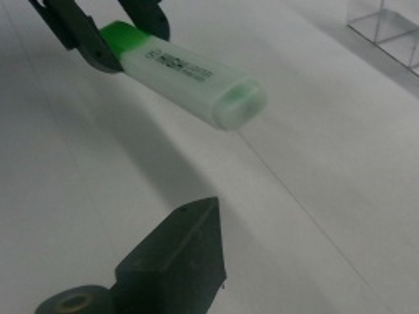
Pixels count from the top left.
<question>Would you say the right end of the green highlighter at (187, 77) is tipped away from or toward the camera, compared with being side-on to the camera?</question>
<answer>Toward</answer>
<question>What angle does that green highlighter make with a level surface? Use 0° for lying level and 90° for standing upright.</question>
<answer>8°</answer>
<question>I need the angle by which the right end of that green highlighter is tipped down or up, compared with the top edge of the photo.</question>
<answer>28° down</answer>
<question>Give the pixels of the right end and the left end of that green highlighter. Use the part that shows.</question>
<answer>(260, 115) and (100, 32)</answer>
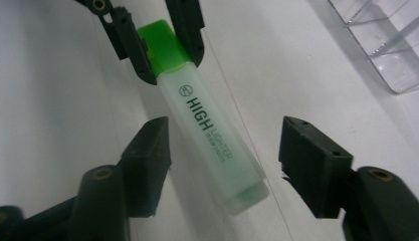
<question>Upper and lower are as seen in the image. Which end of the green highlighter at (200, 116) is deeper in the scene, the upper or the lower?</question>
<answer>Upper</answer>
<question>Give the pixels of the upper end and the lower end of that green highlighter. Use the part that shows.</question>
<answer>(148, 23) and (250, 206)</answer>
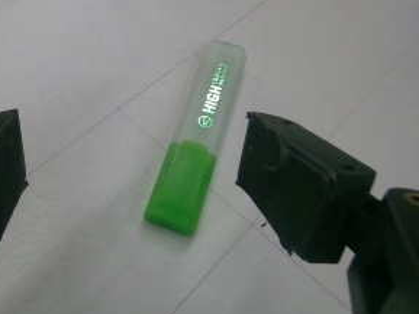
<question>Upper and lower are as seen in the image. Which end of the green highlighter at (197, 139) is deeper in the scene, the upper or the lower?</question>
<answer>Upper</answer>
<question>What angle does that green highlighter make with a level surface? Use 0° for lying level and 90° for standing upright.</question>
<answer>0°</answer>
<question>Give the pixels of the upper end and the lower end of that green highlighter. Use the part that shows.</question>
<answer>(226, 42) and (169, 229)</answer>
